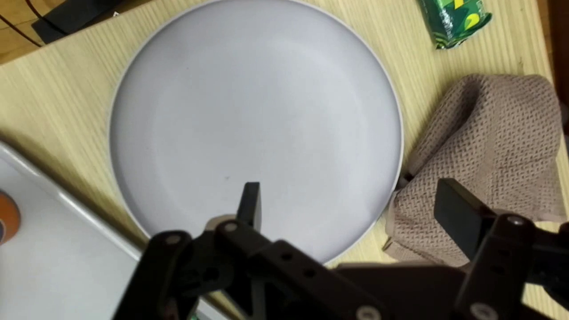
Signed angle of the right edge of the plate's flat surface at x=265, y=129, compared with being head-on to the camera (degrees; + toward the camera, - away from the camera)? -2
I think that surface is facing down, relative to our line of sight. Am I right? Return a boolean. true
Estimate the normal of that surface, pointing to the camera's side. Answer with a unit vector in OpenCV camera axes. x=0.09, y=0.24, z=-0.97
